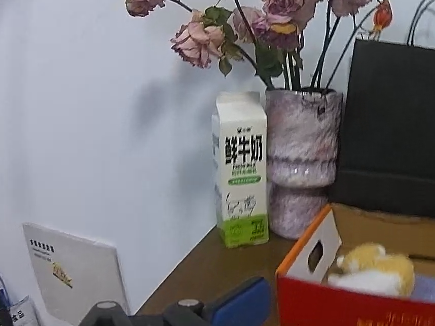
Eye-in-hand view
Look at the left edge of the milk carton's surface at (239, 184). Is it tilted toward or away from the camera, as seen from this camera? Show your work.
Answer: Normal (right, down, forward): [0.19, 0.23, -0.95]
Result: Toward.
